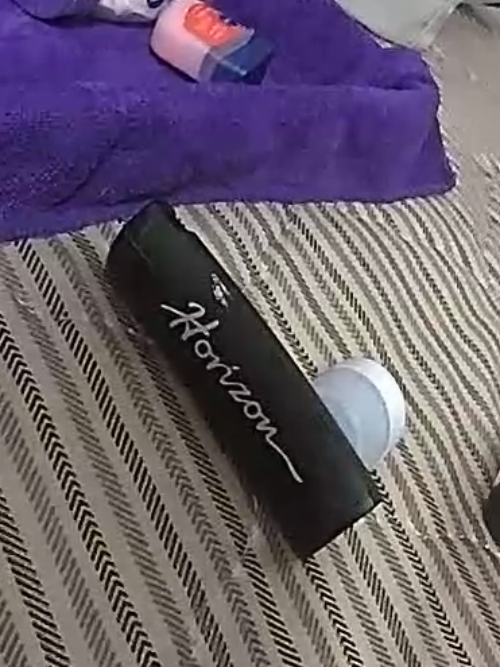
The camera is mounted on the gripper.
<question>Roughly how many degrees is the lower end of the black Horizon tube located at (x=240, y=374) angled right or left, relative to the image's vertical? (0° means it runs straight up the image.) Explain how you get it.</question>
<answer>Ends: lower (x=343, y=534); upper (x=125, y=222)
Result: 35° right</answer>
